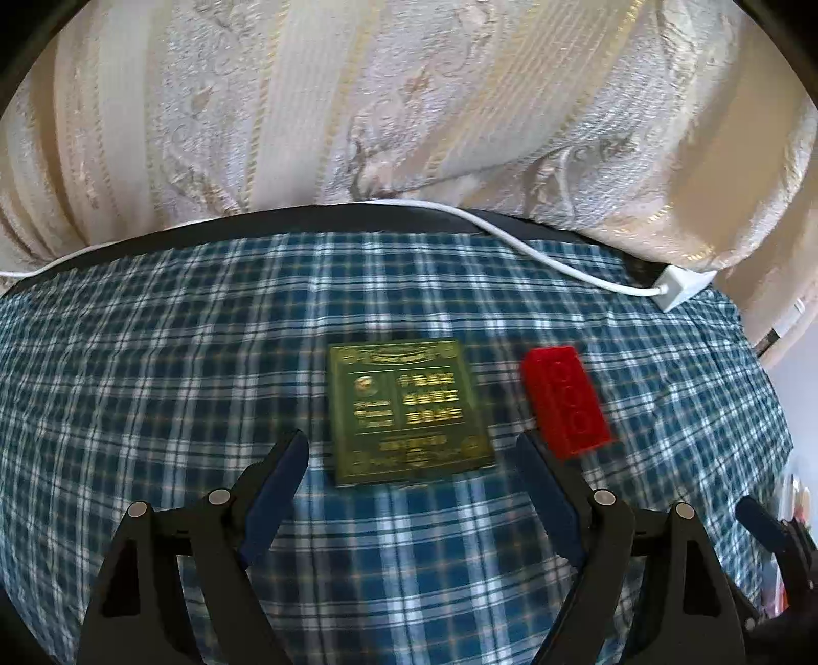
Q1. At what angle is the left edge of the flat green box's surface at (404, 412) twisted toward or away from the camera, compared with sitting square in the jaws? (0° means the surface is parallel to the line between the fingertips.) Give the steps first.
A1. Normal (right, down, forward): (0.08, -0.57, -0.81)
Line between the fingertips: (1.00, 0.01, 0.01)
Result: toward the camera by 4 deg

